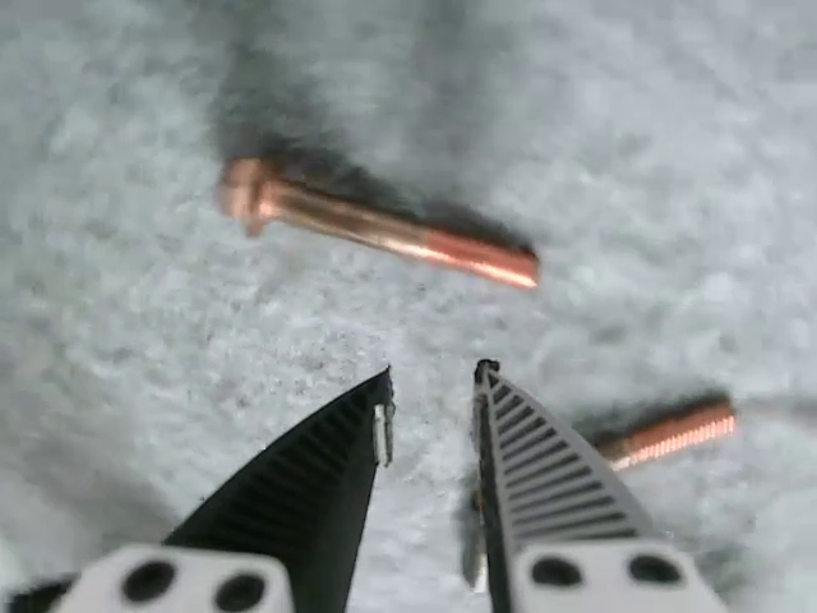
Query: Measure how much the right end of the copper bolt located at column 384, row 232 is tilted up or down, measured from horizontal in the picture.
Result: 16° down
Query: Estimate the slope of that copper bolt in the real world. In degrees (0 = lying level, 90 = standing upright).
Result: 1°
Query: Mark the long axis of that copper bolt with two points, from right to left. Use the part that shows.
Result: column 539, row 276 and column 221, row 185
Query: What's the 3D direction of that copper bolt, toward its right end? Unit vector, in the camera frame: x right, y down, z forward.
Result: (0.96, 0.27, 0.04)
